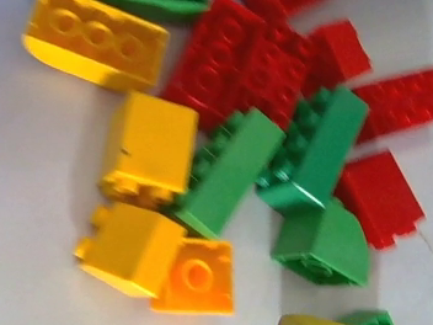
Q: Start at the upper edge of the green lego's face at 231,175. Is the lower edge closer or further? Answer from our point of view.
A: closer
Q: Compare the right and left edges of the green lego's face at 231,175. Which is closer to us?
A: left
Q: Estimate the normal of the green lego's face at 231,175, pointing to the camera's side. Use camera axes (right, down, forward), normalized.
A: (0.48, -0.24, -0.84)
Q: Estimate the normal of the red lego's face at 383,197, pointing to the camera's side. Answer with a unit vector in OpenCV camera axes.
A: (0.46, -0.24, -0.86)
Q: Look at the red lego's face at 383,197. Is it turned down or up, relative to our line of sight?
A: up
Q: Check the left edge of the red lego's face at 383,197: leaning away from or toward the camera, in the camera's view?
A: toward
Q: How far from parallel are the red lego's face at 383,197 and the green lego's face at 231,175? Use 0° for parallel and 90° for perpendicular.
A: 2 degrees
